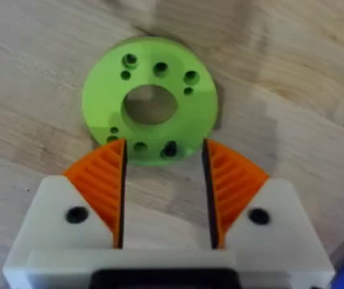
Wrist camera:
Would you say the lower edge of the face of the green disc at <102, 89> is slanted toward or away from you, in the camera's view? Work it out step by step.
Normal (right, down, forward): (0.03, 0.51, -0.86)
Result: away
